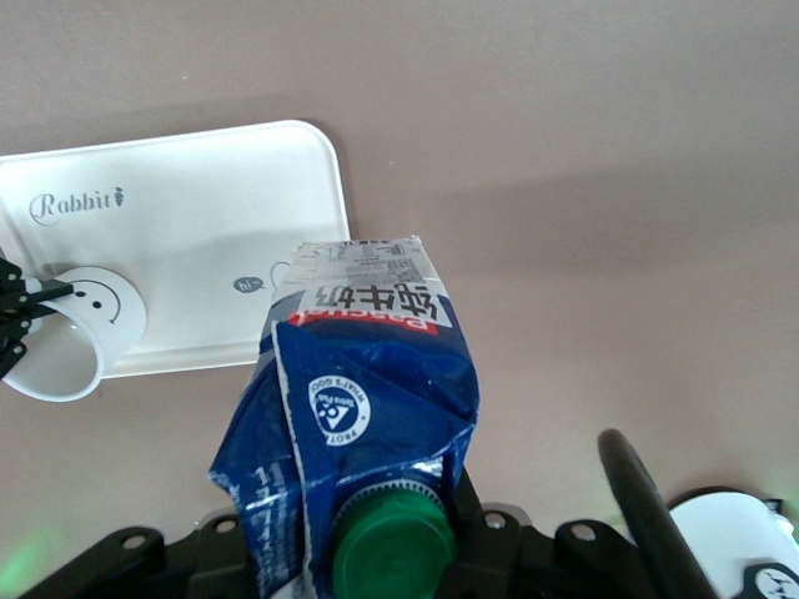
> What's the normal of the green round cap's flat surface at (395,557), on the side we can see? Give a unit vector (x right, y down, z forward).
[0.21, 0.18, -0.96]
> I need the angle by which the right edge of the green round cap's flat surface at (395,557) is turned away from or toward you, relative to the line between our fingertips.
away from me by 12°
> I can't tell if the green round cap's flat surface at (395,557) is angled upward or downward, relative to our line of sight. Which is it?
downward
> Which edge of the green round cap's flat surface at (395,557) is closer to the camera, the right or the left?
the left edge
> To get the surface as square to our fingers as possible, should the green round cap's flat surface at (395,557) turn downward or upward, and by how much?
turn it upward by 4°
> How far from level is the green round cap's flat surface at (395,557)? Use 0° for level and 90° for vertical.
19°
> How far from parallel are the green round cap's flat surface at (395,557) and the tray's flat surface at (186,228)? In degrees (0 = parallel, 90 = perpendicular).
19°
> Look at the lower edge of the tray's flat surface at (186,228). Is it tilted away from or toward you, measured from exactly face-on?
away from me
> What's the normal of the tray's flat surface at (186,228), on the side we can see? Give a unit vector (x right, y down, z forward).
[0.01, 0.44, -0.90]
